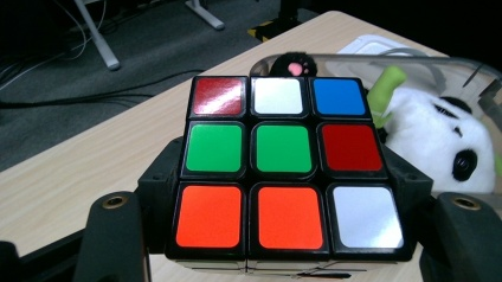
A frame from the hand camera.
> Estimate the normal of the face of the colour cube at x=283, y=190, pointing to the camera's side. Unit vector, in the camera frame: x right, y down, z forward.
[-0.01, -0.53, -0.85]
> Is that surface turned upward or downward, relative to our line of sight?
Up.
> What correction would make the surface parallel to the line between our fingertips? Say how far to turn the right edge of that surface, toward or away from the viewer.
0 deg.
